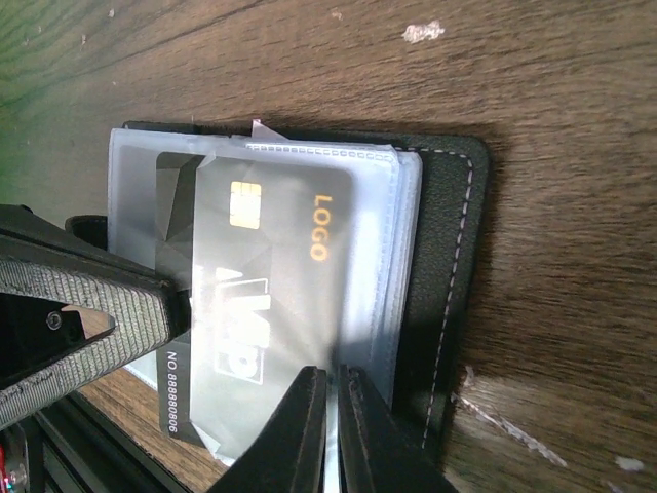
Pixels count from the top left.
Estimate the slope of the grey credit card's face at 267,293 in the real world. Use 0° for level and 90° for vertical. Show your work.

Normal (right, down, forward): (-0.47, 0.13, -0.87)
Up: (-0.64, 0.07, -0.77)
Result: 12°

